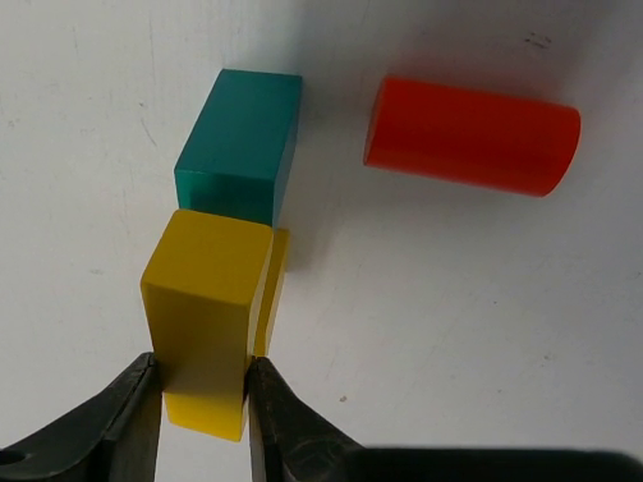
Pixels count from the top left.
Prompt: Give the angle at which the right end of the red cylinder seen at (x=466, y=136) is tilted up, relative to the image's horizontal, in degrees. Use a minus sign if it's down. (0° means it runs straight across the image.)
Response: -12

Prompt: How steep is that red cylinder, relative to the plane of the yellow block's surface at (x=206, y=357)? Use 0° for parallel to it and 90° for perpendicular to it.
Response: 2 deg.

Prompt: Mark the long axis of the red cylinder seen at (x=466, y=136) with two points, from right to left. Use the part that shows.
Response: (x=572, y=159) and (x=372, y=116)

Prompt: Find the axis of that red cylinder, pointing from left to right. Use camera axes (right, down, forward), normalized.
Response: (0.97, 0.24, 0.06)

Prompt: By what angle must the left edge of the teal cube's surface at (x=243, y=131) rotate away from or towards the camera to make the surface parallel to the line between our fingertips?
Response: Turn it 1 deg away from the camera.

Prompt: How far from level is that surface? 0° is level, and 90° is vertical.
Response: 89 deg.

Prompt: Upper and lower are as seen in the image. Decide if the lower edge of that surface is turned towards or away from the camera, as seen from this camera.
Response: Towards.

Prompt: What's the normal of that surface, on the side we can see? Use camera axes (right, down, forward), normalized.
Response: (0.15, -0.70, -0.70)

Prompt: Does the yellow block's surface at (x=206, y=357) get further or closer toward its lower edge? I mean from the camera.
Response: Further.

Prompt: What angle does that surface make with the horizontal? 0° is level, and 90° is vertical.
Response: 3 deg.

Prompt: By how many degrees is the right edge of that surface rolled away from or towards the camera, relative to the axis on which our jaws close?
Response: 15 deg towards.

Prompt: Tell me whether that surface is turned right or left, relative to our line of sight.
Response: Left.

